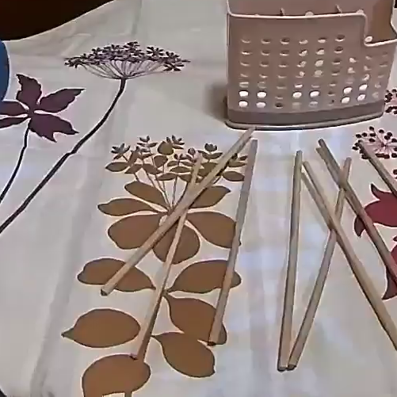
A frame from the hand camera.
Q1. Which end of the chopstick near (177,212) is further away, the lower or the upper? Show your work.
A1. Ends: lower (99,291); upper (251,127)
Axis, upper to lower (right, down, forward): x=-0.53, y=0.66, z=-0.53
Result: The upper end

